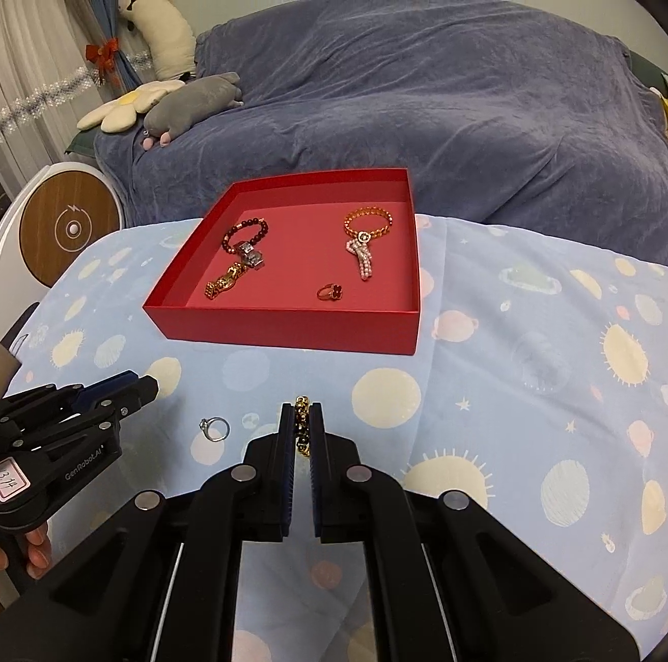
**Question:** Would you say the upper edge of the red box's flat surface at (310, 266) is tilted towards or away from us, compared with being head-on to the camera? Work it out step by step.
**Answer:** Normal (right, down, forward): (-0.13, -0.60, -0.79)
Result: away from us

